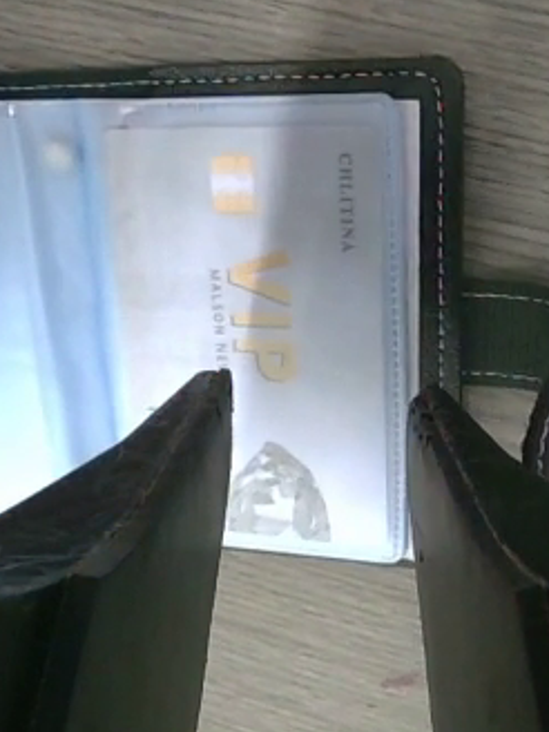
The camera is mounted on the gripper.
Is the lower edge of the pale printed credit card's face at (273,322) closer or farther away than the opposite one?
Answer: farther away
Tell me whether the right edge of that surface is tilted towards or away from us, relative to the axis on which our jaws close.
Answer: towards us
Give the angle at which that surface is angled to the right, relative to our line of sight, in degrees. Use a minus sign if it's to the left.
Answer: -16
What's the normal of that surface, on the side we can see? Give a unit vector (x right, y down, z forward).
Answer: [-0.26, 0.37, -0.89]
